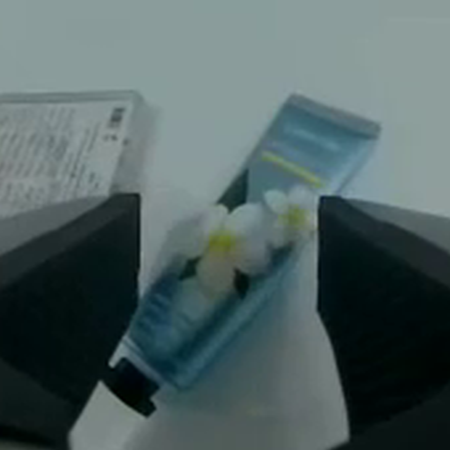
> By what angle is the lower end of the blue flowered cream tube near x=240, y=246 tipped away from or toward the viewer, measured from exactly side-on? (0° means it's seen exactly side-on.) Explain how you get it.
Ends: lower x=118, y=396; upper x=338, y=99
Axis, upper to lower (right, down, forward): (-0.57, 0.73, -0.37)
Result: 25° toward.
